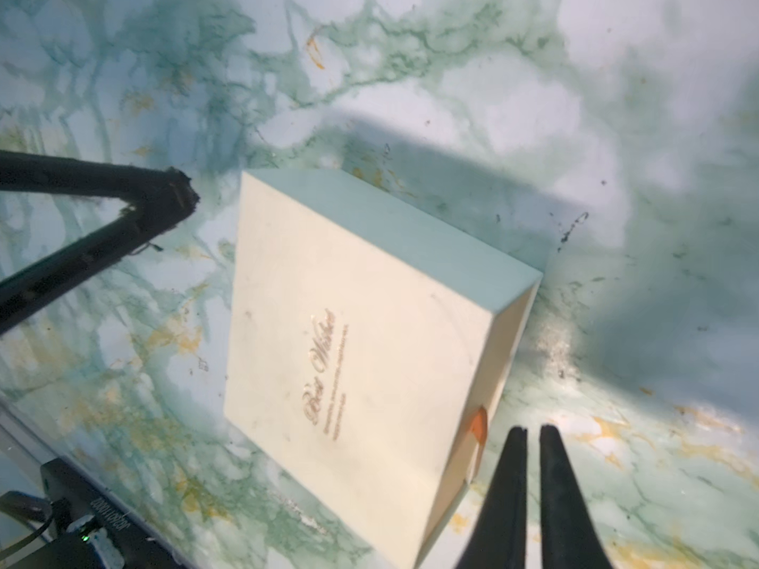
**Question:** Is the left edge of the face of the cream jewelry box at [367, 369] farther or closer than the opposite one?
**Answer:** farther

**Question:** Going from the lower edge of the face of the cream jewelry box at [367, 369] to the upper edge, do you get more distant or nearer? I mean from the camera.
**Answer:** nearer

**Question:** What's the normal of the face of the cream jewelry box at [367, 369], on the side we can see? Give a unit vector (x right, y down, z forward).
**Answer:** x=-0.68, y=0.24, z=-0.70

